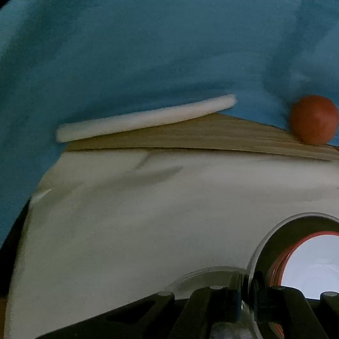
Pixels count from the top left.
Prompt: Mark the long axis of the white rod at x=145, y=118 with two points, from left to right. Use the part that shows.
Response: x=56, y=141 and x=237, y=106

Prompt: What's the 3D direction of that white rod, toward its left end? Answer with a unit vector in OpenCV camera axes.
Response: (-0.95, 0.22, -0.23)

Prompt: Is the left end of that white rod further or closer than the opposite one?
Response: Closer.

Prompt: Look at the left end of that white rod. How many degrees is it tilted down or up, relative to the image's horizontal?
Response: Down by 11 deg.

